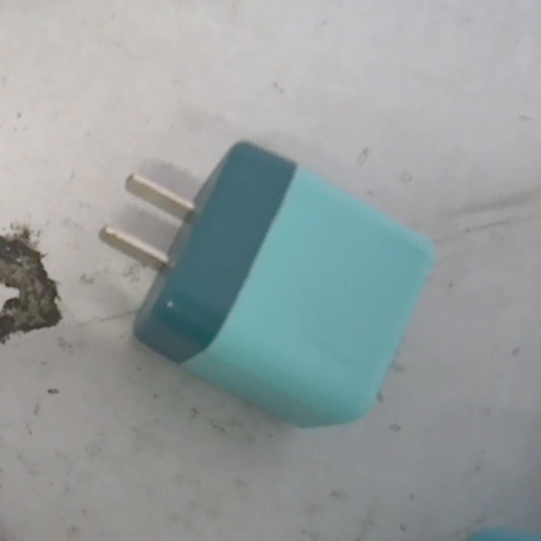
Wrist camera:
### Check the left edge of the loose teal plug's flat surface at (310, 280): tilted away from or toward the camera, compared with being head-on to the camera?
Toward the camera

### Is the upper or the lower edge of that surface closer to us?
The lower edge

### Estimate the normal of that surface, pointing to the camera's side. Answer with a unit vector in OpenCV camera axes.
x=0.42, y=-0.28, z=-0.87

